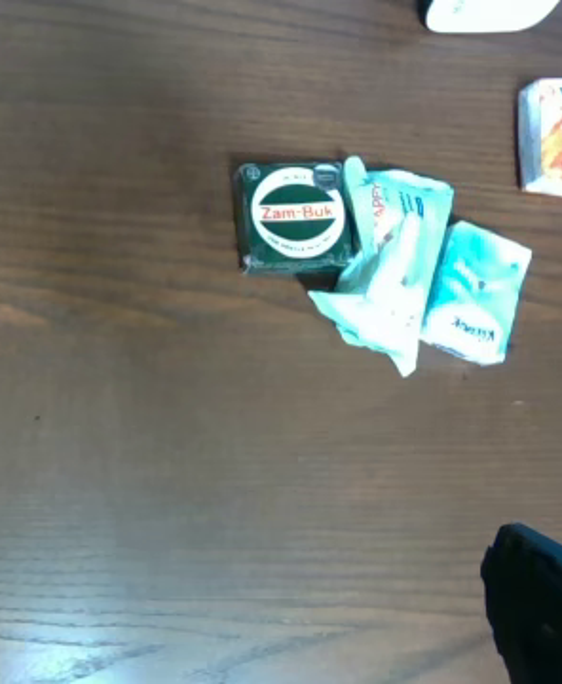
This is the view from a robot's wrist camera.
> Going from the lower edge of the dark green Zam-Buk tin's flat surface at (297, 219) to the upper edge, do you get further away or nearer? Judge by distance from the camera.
Further away.
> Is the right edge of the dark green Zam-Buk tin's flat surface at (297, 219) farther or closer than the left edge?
Farther.
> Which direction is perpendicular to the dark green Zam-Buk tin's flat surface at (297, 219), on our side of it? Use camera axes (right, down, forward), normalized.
x=0.23, y=-0.13, z=-0.96
